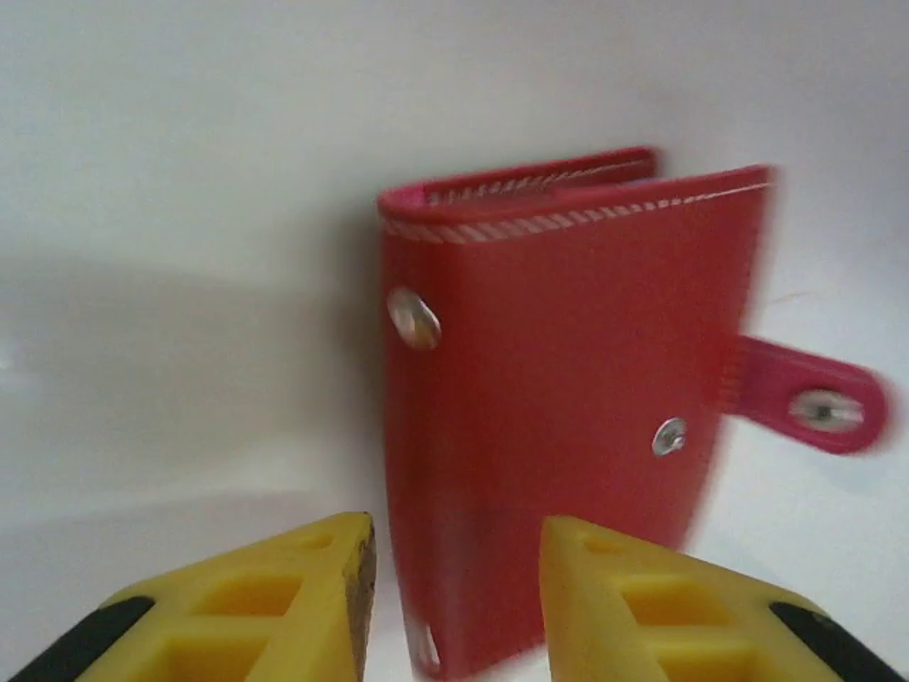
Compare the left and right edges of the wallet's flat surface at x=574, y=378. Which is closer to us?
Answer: Left.
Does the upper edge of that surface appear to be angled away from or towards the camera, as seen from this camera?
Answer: Towards.
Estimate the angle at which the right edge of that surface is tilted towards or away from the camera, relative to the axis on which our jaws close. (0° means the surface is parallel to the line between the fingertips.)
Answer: Away by 28 deg.
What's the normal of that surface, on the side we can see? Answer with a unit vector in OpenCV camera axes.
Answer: (0.46, 0.38, -0.80)
